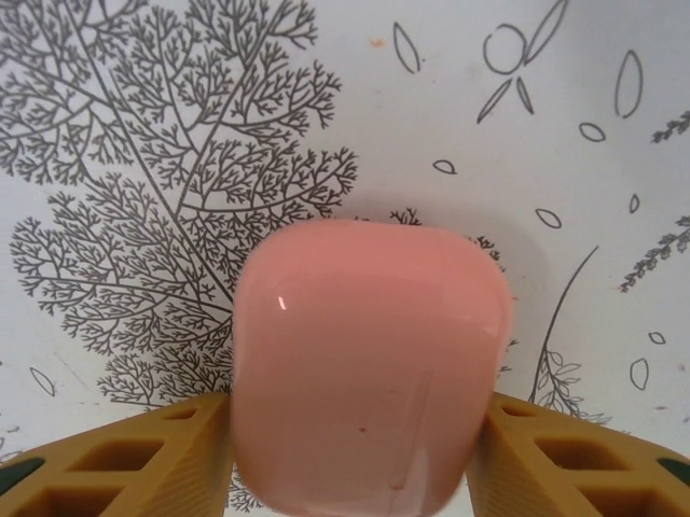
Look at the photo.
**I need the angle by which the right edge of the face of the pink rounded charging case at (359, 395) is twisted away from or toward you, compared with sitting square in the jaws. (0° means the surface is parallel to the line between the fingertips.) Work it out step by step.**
Normal (right, down, forward): (0.00, 0.37, -0.93)
Line between the fingertips: (1.00, -0.01, -0.01)
Result: 0 deg

